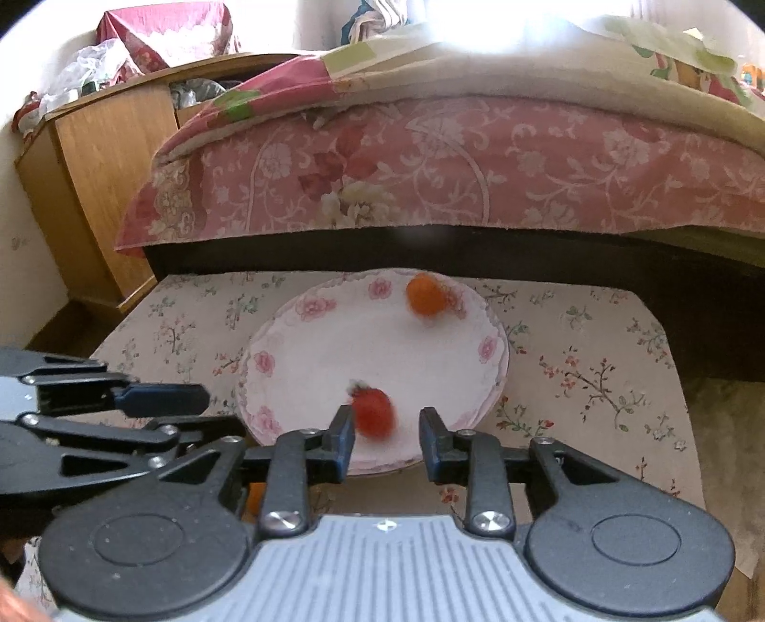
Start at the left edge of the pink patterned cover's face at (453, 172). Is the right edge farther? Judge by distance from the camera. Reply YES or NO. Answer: NO
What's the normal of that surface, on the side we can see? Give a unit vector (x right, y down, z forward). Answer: (-0.35, 0.29, -0.89)
